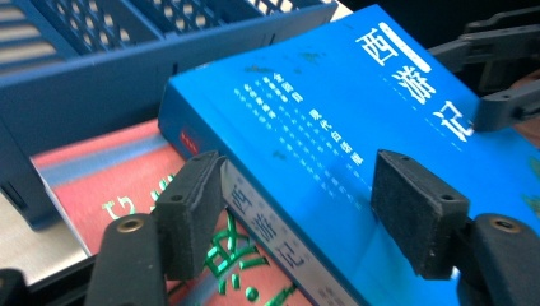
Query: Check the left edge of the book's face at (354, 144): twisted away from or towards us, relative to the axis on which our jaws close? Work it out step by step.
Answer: Normal (right, down, forward): (0.32, -0.48, -0.82)
Line between the fingertips: (1.00, 0.01, 0.00)
Result: Towards.
